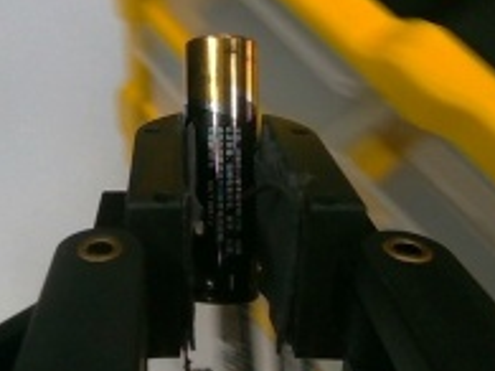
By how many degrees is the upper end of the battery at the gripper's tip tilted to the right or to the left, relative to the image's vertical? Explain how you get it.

Ends: upper (225, 36); lower (226, 303)
Result: 0°.

